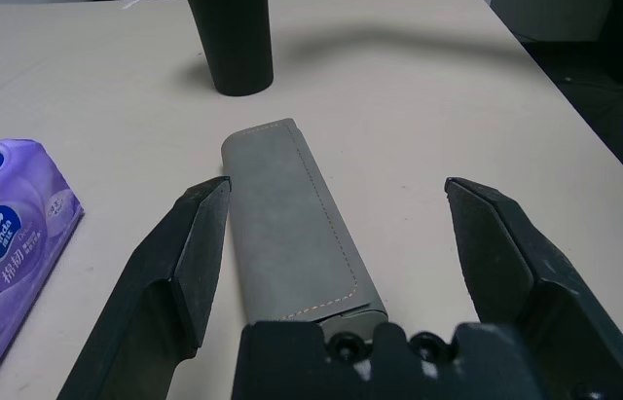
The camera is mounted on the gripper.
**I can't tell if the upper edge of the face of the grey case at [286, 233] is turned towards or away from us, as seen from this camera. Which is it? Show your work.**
Normal (right, down, forward): (-0.08, -0.72, -0.69)
Result: Away

